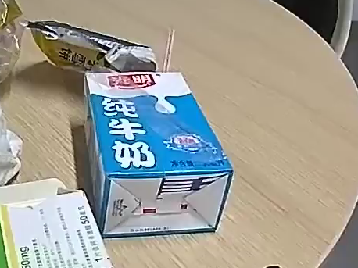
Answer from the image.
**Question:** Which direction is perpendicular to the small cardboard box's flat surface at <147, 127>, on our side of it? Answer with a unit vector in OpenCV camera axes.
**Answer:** [0.15, -0.84, -0.52]

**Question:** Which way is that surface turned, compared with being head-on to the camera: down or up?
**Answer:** up

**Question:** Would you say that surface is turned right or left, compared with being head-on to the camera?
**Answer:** right

